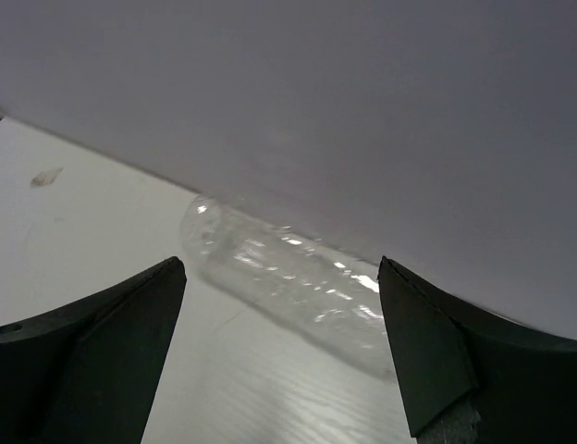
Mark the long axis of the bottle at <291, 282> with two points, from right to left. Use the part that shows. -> <406, 351> and <182, 216>
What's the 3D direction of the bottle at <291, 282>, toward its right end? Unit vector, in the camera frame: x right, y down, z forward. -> [0.80, 0.41, -0.44]
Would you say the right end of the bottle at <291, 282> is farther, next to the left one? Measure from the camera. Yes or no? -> No
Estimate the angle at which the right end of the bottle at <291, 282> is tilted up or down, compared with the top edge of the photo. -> 31 degrees down
